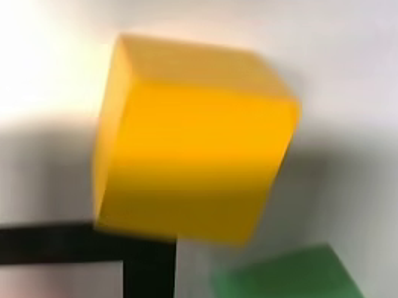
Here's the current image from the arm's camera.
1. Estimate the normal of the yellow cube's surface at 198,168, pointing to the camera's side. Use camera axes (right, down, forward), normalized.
x=0.18, y=0.44, z=-0.88
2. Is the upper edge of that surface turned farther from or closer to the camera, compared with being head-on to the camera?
closer
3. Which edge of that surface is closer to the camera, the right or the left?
left
